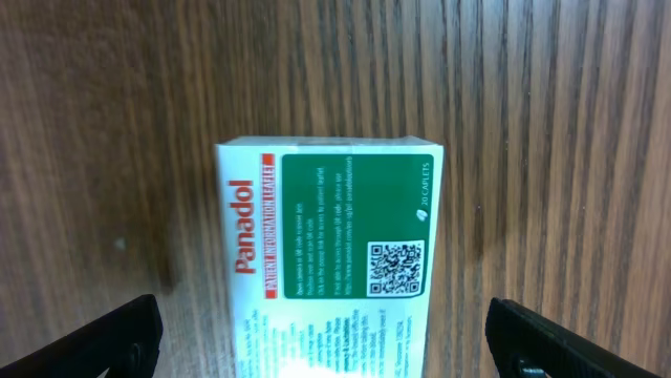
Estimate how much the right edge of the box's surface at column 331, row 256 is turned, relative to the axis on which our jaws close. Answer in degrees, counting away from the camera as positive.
3
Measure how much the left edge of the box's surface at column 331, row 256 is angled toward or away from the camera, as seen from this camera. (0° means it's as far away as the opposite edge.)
3 degrees toward
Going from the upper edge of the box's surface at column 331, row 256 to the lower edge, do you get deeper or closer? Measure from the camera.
deeper
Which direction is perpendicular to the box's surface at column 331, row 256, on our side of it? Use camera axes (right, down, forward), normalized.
x=0.06, y=0.16, z=-0.99
